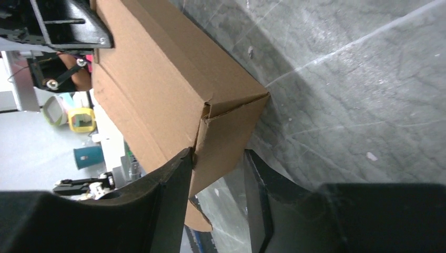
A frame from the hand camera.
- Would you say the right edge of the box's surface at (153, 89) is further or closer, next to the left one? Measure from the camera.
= Closer.
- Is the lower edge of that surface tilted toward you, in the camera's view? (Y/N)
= N
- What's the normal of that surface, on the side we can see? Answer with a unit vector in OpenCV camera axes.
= (-0.74, 0.27, -0.62)
